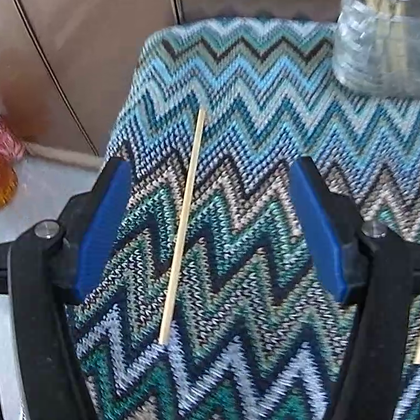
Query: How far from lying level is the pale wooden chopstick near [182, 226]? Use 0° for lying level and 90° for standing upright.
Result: 0°.
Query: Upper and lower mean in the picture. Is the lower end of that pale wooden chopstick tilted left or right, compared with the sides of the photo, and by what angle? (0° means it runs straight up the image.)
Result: 10° left.
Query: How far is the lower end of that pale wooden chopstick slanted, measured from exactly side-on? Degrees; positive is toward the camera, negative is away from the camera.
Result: 21
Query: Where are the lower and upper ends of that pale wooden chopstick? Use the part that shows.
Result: [162, 344] and [203, 106]
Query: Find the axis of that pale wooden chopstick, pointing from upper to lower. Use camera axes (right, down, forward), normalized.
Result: [-0.12, 0.92, -0.37]
